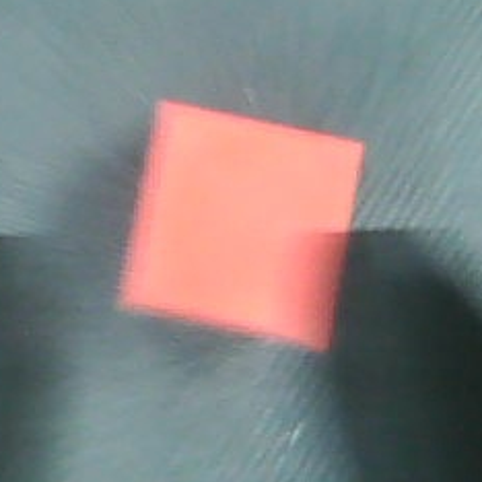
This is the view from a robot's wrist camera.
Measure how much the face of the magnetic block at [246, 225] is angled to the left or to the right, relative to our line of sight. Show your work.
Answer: Normal (right, down, forward): [0.16, 0.17, -0.97]
Result: Right by 10 deg.
